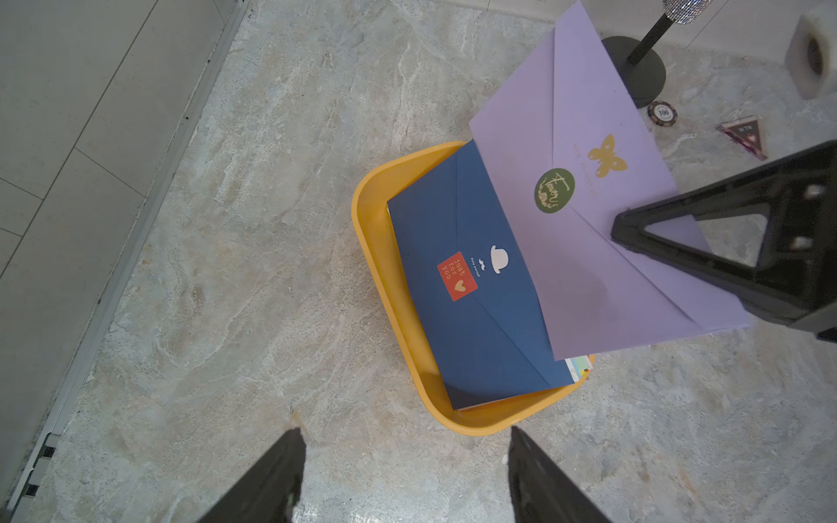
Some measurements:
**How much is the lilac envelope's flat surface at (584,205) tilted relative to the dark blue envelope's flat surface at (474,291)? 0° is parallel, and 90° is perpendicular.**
12°

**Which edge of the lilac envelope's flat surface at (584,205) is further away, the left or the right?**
left

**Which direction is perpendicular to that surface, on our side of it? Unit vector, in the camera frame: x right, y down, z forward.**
(-0.72, 0.09, -0.69)

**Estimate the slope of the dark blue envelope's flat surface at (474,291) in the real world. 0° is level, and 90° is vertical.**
44°

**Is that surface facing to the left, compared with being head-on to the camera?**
yes

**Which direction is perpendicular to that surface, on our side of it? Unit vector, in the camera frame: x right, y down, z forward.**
(-0.57, 0.01, -0.82)

